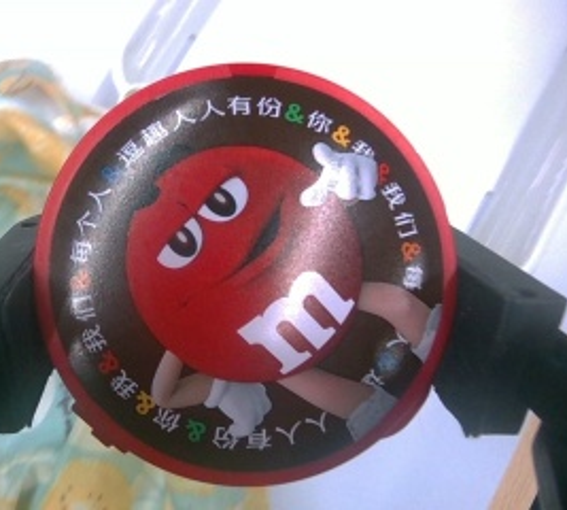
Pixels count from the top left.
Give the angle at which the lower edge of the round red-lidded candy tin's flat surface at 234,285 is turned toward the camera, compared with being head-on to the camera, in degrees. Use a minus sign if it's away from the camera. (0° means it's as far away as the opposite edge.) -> -8
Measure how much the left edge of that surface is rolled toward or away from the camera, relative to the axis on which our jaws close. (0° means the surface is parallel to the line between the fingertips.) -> 1° away from the camera.
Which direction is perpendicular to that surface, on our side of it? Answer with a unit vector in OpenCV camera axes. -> [0.16, 0.07, -0.98]
